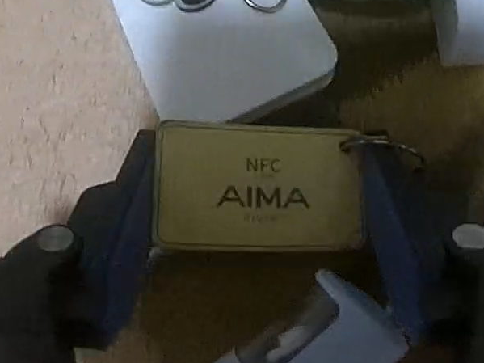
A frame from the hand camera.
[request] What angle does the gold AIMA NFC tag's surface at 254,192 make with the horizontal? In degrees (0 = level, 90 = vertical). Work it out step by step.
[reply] Normal (right, down, forward): (0.09, -0.03, -1.00)
Up: (-0.17, -0.14, -0.97)
Result: 17°
